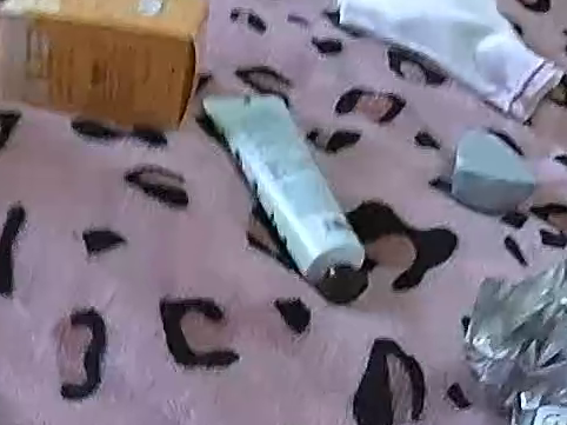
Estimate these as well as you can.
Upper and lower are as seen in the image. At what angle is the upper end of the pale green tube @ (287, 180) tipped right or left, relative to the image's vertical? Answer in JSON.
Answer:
{"direction": "left", "degrees": 30}
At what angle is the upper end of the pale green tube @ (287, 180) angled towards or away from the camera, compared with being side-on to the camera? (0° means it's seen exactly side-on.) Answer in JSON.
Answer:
{"direction": "away", "degrees": 45}
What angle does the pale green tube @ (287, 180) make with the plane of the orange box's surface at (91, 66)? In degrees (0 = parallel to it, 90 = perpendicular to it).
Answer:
64°.
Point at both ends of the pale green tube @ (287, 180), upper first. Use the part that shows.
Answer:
(229, 81) and (343, 280)
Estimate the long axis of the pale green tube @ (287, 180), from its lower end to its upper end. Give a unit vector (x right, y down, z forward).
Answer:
[-0.34, -0.66, 0.67]
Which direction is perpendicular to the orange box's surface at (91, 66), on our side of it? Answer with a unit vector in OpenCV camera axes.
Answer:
[-0.04, 0.52, -0.85]
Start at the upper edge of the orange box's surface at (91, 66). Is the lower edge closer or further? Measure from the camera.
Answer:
Further.
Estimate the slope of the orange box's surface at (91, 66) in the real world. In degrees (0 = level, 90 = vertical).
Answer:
77°.
